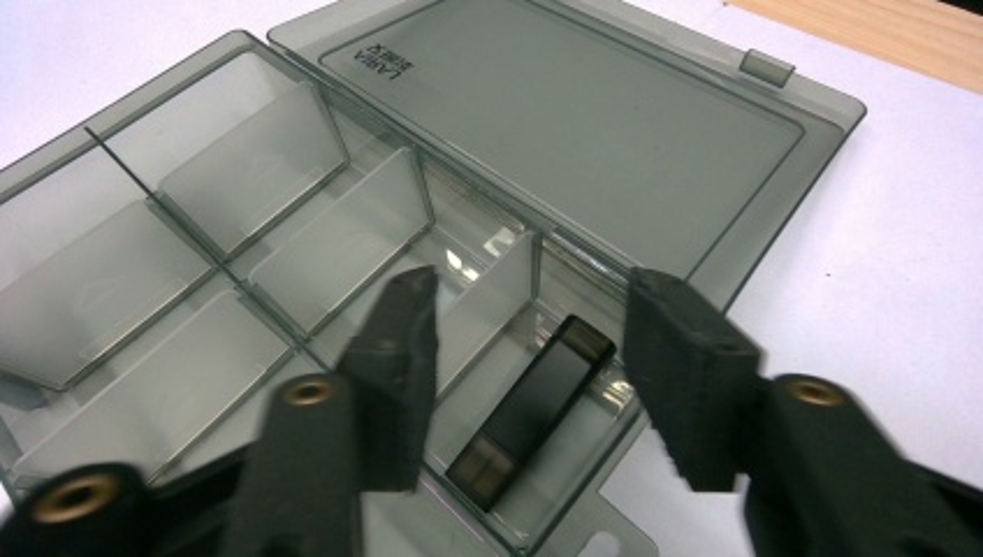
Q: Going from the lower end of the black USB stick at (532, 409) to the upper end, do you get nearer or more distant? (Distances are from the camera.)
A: more distant
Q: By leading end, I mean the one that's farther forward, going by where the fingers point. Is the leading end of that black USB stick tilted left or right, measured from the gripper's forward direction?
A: right
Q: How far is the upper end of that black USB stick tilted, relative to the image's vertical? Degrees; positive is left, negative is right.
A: -39
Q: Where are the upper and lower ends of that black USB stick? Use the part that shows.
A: (596, 329) and (465, 492)
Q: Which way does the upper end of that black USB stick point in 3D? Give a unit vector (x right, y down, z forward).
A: x=0.64, y=-0.69, z=0.34
